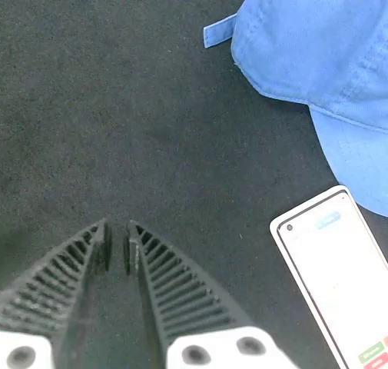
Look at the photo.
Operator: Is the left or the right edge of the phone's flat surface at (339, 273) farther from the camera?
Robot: Right.
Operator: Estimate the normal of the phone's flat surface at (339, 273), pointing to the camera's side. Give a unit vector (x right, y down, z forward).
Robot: [0.24, -0.09, -0.97]
